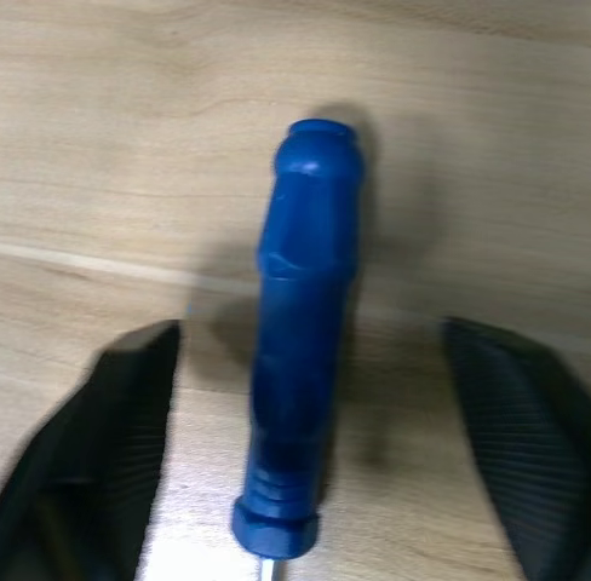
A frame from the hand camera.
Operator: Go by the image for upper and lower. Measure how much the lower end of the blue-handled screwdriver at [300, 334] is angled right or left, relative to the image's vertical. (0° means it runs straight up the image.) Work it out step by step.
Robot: Ends: lower [272, 564]; upper [326, 119]
Result: 7 degrees left
